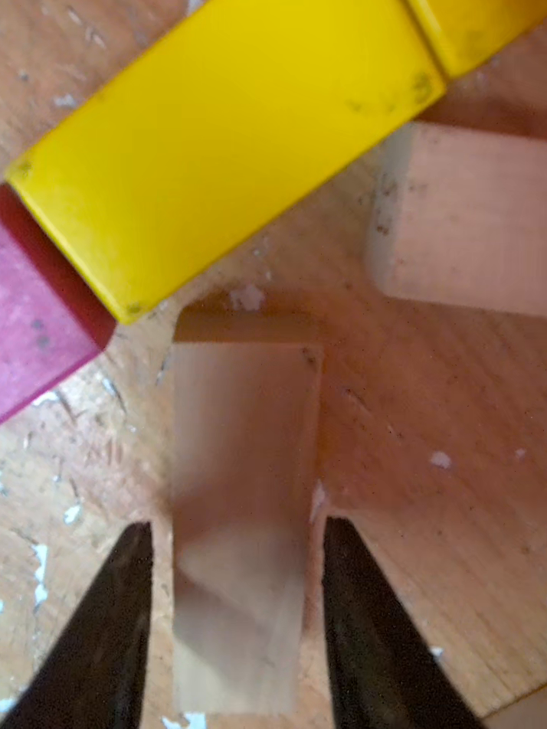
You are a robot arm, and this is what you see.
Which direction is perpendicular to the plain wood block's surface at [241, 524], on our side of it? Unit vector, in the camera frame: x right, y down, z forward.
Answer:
(0.05, 0.43, -0.90)
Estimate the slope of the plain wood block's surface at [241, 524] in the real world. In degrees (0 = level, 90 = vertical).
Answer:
2°.
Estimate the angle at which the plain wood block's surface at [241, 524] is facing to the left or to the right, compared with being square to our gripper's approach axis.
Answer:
0°.
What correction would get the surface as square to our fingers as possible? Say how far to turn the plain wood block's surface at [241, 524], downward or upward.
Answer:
Turn it down by 12°.
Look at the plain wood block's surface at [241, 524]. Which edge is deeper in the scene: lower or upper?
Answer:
Lower.
